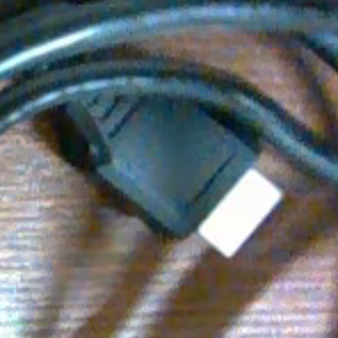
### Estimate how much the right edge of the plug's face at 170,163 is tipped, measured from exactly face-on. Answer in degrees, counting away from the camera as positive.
41

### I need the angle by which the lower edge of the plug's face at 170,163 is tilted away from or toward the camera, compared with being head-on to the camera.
Away from the camera by 9 degrees.

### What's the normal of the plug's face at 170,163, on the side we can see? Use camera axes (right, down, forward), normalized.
x=0.65, y=0.13, z=-0.75

